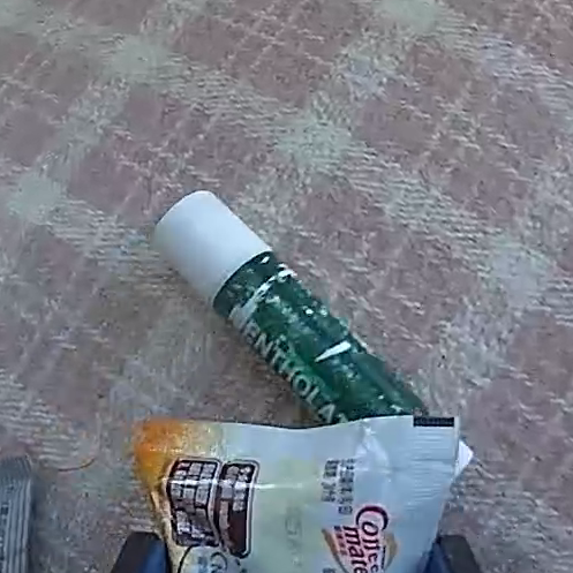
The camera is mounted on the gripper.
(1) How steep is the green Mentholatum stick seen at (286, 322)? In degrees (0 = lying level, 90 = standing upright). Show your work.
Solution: Ends: upper (172, 206); lower (399, 439)
Axis, lower to upper (right, down, forward): x=-0.66, y=-0.67, z=0.34
Up: x=-0.14, y=-0.25, z=-0.96
Result: 4°.
